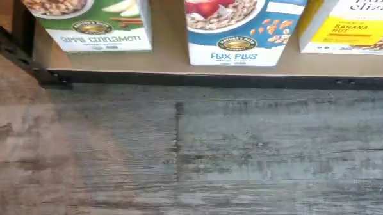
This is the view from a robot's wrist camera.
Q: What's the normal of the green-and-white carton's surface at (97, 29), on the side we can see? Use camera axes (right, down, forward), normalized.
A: (0.03, 0.97, -0.25)
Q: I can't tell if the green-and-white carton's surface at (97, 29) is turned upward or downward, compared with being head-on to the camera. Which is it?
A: Downward
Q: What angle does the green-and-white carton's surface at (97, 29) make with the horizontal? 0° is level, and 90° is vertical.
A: 88 degrees
